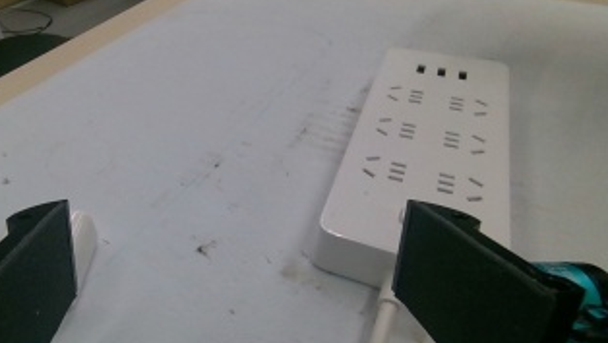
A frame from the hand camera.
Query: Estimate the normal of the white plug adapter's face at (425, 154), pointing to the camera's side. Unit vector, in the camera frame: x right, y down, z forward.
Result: x=0.12, y=-0.76, z=-0.64
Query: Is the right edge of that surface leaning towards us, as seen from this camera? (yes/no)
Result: No.
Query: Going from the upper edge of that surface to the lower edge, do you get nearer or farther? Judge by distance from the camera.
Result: Nearer.
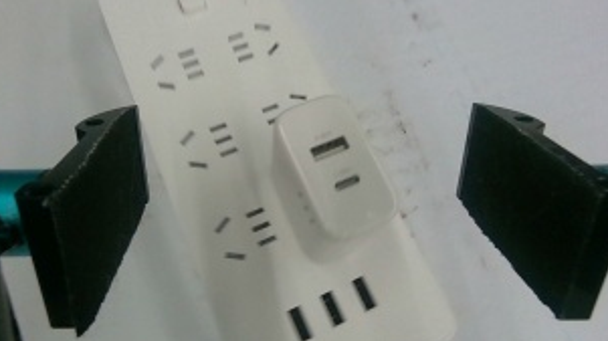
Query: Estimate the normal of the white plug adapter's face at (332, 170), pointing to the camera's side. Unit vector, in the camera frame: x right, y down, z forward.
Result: x=0.07, y=-0.34, z=-0.94
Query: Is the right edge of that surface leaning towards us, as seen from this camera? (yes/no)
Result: No.
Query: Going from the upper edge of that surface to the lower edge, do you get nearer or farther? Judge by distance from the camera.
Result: Nearer.
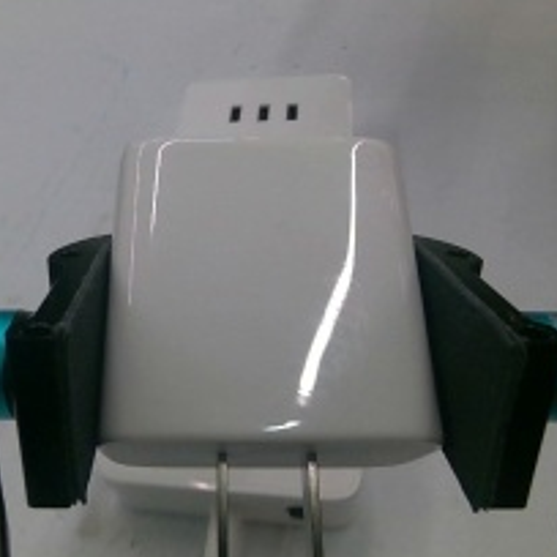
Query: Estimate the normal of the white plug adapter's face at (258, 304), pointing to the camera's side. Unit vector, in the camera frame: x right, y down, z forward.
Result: x=0.01, y=-0.32, z=-0.95
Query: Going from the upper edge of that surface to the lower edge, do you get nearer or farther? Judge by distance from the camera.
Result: Nearer.
